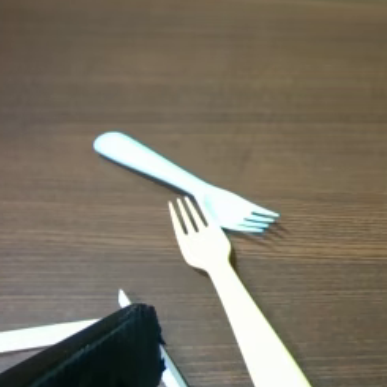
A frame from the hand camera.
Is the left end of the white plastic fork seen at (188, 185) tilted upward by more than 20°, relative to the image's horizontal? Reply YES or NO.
YES
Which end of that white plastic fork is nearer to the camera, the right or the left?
right
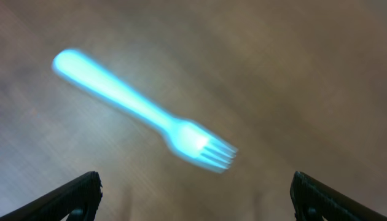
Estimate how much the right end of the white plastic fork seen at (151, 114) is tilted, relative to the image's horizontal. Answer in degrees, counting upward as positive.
-33
